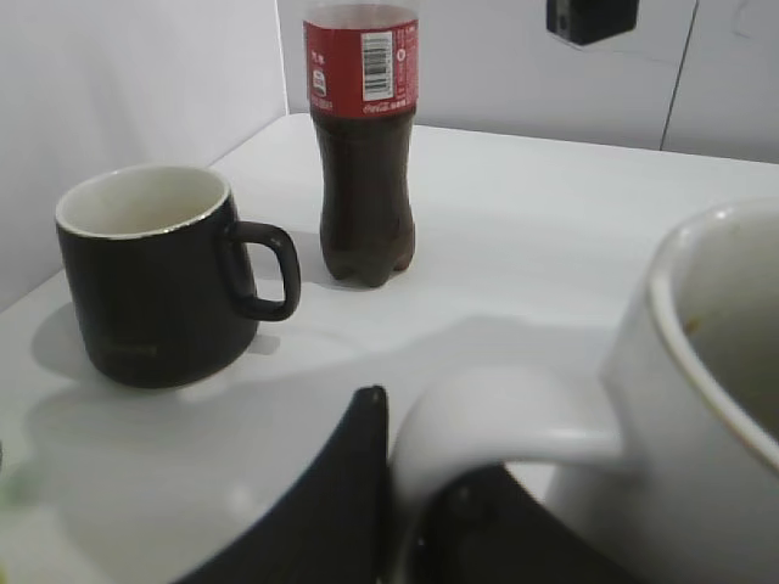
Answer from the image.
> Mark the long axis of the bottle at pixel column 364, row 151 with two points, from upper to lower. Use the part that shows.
column 359, row 0 and column 369, row 286
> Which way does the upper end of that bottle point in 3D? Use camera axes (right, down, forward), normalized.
(-0.01, -0.79, -0.61)
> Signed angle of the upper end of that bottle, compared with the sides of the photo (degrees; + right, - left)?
-2
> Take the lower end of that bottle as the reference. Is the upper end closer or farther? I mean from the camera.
closer
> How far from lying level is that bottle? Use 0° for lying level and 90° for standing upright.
88 degrees
